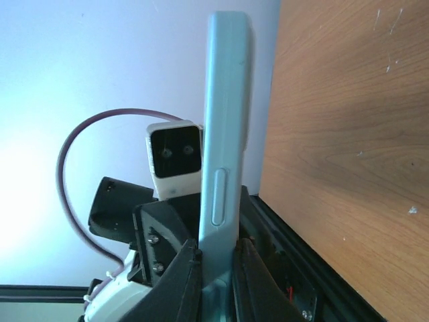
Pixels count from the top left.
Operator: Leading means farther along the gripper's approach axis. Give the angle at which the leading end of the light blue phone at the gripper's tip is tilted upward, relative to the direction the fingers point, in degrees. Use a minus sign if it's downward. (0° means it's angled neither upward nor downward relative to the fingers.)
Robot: 71
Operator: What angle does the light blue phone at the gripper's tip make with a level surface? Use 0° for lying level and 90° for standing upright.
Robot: 3°
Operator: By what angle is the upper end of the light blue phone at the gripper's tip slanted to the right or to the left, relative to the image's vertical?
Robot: 3° right
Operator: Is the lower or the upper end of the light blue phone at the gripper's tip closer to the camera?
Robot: upper
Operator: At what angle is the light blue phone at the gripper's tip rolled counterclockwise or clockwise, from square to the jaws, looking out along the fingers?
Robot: 3° CW
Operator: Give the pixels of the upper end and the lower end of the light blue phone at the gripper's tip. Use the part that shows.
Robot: column 230, row 11 and column 215, row 321
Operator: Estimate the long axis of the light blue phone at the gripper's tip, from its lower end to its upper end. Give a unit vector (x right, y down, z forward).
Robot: x=0.04, y=-0.99, z=-0.15
